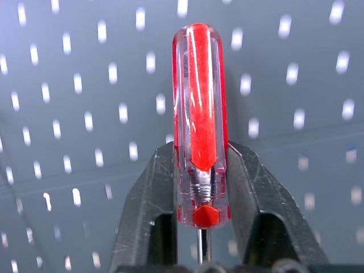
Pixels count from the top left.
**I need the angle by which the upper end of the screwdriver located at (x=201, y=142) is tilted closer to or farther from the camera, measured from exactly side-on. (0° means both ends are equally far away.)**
farther by 1°

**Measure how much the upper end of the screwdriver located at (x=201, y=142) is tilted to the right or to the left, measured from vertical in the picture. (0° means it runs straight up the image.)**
left by 2°

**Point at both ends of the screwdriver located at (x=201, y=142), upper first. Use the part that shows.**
(x=197, y=23) and (x=204, y=263)

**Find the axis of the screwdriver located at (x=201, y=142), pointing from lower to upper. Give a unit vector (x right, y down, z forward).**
(-0.03, -1.00, 0.05)

